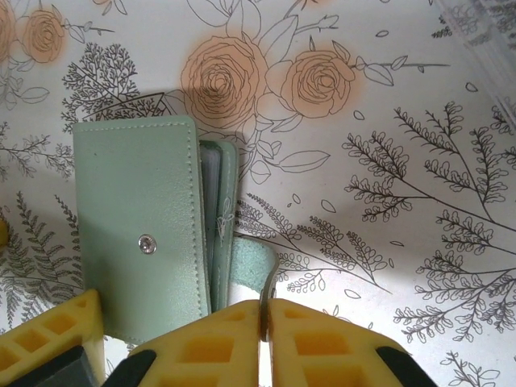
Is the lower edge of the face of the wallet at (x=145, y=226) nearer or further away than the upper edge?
Further away
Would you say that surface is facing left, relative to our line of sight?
Yes
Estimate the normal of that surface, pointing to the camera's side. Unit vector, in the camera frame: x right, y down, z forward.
(-0.41, 0.17, -0.90)
